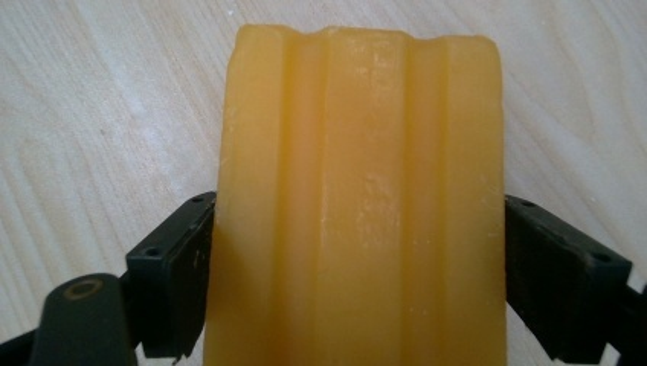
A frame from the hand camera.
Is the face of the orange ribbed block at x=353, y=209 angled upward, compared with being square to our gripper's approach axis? Yep.
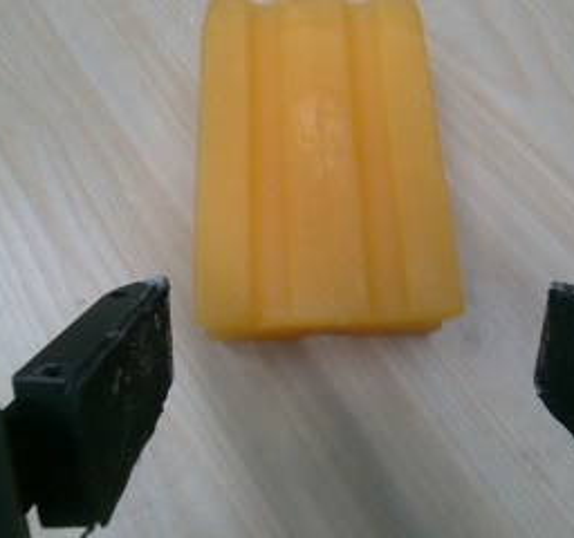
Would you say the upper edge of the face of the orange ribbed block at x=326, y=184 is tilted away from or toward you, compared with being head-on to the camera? Away.
